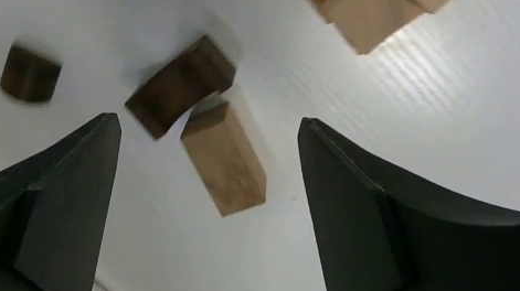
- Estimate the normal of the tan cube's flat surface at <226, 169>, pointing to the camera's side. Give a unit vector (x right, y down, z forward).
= [0.01, 0.44, -0.90]
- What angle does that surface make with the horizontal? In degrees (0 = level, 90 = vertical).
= 3 deg
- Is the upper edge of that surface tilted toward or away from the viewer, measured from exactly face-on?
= toward
